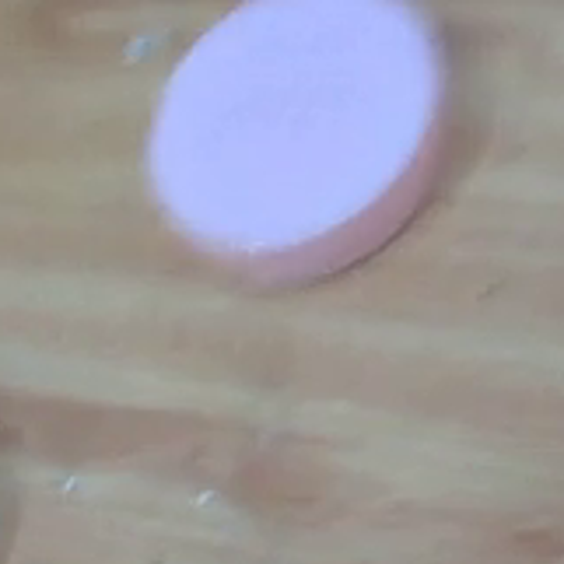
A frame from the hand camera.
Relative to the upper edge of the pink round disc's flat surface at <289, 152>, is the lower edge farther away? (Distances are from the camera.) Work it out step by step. Normal (right, down, forward): x=-0.29, y=-0.44, z=-0.85
Result: no
